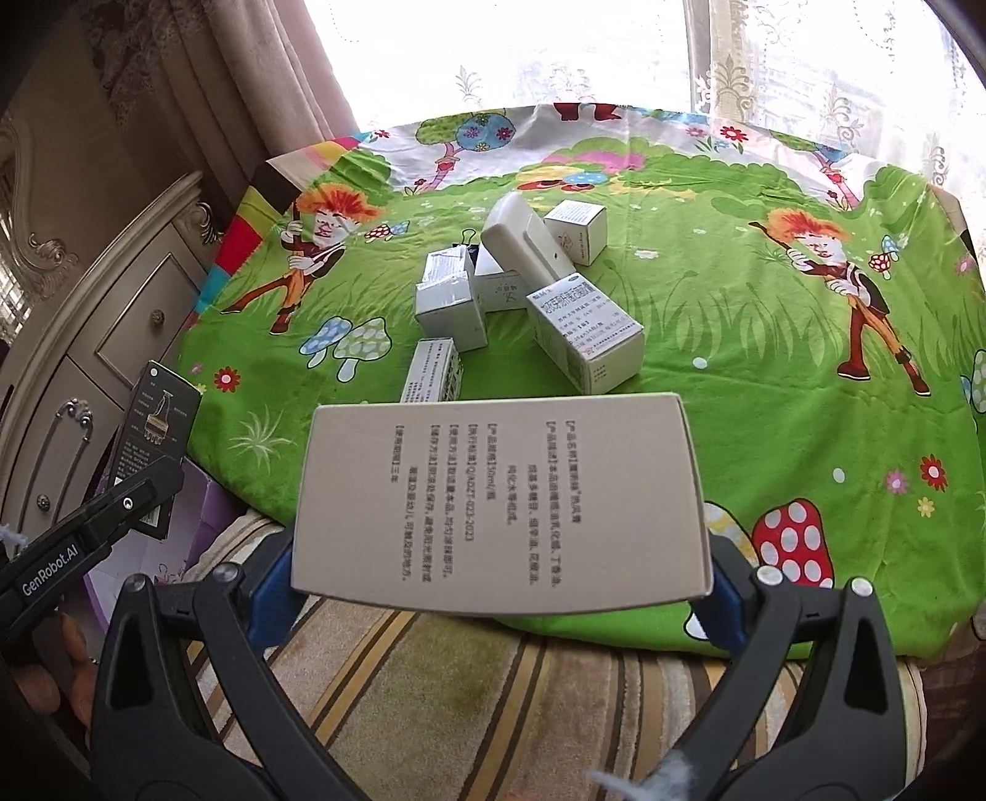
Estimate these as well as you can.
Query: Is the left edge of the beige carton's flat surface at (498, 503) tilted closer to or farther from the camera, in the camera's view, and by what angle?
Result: Farther from the camera by 5°.
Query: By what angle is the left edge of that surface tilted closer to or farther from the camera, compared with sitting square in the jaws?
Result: Farther from the camera by 5°.
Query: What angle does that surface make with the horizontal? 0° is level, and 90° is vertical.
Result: 9°.
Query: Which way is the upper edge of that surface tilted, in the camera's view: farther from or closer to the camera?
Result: Farther from the camera.
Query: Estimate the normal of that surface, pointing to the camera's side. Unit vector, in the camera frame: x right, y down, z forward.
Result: [-0.10, -0.48, -0.87]
